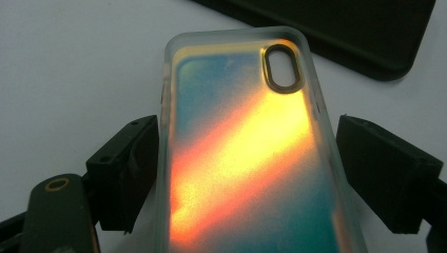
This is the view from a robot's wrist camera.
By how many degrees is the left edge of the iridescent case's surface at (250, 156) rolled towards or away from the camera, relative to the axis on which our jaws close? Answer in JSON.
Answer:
{"direction": "away", "degrees": 4}
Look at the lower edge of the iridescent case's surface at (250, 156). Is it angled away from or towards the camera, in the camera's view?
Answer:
Towards.
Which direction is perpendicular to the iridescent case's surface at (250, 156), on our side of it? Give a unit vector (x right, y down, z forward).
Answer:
(-0.06, -0.36, -0.93)
